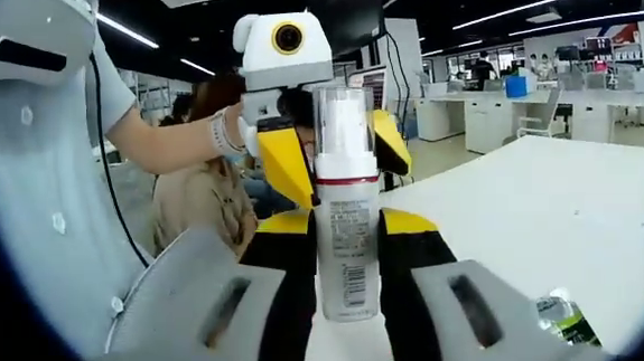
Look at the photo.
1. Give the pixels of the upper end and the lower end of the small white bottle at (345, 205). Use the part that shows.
(339, 88) and (353, 320)
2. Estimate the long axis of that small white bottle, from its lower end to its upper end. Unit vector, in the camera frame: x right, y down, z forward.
[-0.05, -0.99, -0.12]
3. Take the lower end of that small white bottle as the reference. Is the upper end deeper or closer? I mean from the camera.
closer
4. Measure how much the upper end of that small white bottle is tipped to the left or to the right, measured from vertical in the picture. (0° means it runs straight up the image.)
left by 3°
